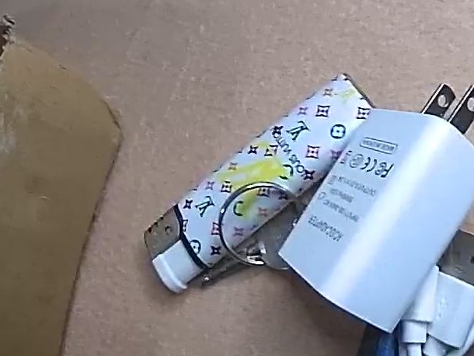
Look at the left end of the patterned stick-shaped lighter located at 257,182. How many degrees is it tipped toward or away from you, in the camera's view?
away by 10°
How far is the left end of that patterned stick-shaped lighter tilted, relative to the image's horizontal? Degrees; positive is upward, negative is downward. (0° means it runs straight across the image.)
-39
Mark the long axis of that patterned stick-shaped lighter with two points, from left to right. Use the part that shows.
153,271 and 366,97
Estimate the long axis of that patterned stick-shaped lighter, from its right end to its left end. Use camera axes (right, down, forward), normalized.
x=-0.77, y=0.61, z=0.19
